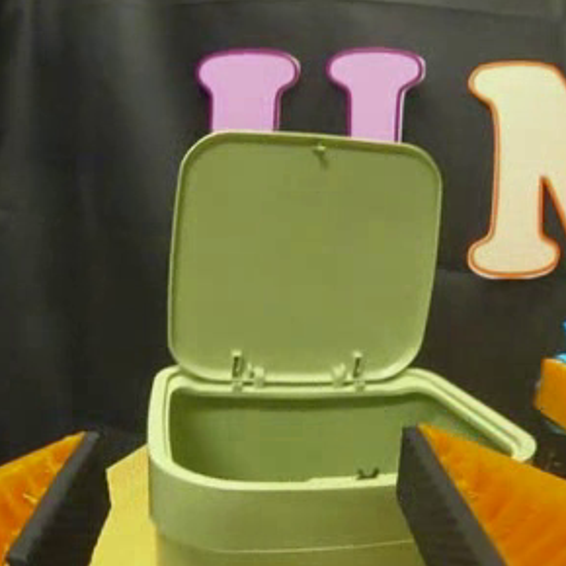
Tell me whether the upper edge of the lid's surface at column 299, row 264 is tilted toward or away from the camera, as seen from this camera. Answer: Toward
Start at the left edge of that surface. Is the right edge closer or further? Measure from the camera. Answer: Further
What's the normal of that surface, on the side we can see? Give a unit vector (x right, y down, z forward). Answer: [0.24, 0.33, -0.91]
